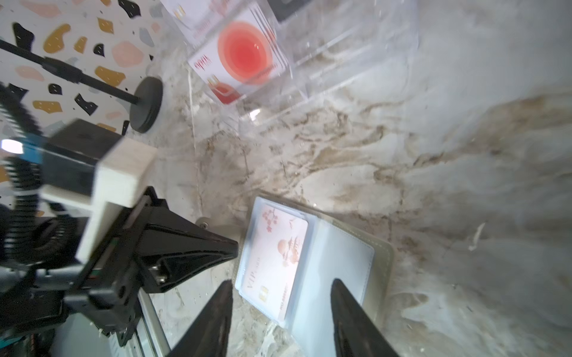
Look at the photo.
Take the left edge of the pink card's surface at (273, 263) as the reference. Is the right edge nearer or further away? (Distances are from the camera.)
nearer
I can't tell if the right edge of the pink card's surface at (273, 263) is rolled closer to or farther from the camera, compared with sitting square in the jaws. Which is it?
closer to the camera
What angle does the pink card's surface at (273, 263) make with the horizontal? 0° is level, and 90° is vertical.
1 deg
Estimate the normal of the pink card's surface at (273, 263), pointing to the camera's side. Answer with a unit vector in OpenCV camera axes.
(-0.52, -0.14, -0.84)
